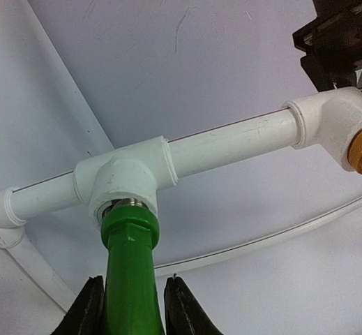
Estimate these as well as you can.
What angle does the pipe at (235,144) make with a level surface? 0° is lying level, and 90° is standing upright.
87°.
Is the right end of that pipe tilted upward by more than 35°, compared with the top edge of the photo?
No.
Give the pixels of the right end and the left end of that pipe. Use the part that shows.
(296,123) and (173,163)
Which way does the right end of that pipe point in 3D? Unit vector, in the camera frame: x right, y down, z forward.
(0.95, -0.30, -0.02)
